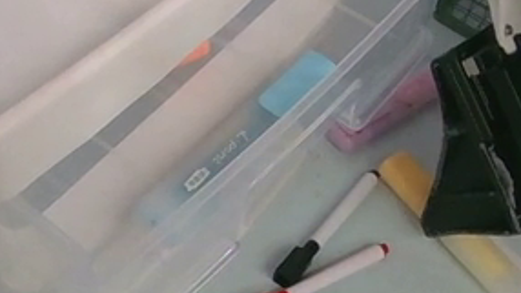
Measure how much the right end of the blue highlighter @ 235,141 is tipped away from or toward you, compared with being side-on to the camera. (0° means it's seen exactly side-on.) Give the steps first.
Ends: right 328,56; left 147,222
Axis, left to right (right, down, forward): x=0.64, y=-0.60, z=0.47
Result: away from me by 28°
